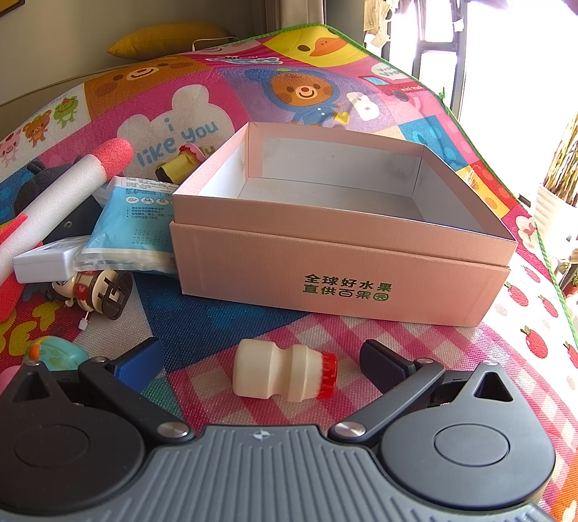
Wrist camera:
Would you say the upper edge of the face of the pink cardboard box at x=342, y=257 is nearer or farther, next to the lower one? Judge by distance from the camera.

Nearer

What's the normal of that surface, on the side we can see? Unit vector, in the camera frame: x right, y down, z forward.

[-0.09, 0.54, -0.84]

